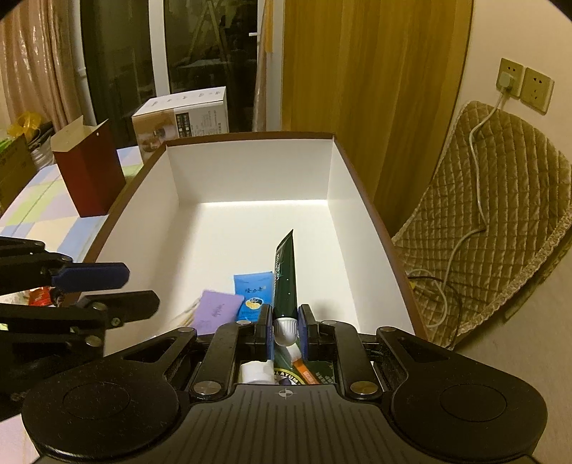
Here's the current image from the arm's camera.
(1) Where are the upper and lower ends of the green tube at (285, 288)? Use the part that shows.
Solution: (285, 229) and (284, 346)
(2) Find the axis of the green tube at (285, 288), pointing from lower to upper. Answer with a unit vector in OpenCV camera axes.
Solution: [0.01, -0.61, 0.79]
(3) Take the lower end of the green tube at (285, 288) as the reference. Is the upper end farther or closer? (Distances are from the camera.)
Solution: farther
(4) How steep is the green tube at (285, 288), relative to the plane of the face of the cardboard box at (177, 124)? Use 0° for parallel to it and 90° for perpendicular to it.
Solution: 79 deg
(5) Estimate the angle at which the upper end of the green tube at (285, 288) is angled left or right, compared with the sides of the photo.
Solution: right by 1 deg
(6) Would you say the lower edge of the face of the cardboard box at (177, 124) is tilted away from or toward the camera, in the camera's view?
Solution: away from the camera
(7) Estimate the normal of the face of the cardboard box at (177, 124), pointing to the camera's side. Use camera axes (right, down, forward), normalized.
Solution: [0.16, 0.66, -0.73]
